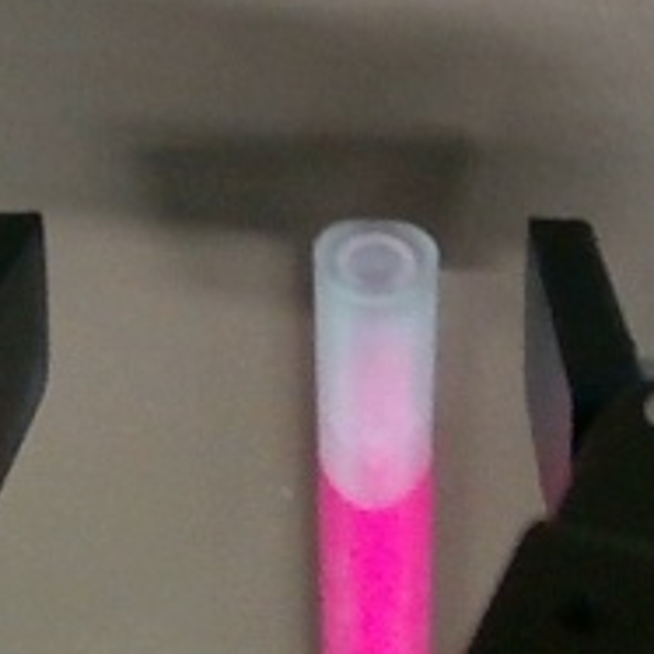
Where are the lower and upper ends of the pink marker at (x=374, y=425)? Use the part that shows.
(x=373, y=652) and (x=374, y=221)
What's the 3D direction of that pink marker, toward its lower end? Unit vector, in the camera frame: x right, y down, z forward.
x=0.01, y=0.73, z=0.68
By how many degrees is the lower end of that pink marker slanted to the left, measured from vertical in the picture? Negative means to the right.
0
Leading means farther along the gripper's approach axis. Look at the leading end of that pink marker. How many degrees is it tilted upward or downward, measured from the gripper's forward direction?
down by 72°
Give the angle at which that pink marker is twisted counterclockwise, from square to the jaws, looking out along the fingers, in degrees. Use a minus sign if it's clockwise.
-1
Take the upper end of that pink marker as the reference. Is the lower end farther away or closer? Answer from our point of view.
farther away
